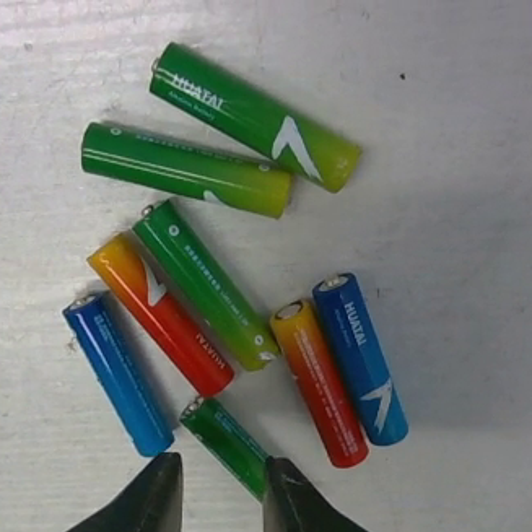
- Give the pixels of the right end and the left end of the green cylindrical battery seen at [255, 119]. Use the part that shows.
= [351, 174] and [154, 63]
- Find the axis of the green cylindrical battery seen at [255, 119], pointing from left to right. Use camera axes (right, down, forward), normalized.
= [0.88, 0.47, 0.10]
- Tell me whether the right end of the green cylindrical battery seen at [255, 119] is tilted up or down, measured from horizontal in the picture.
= Down.
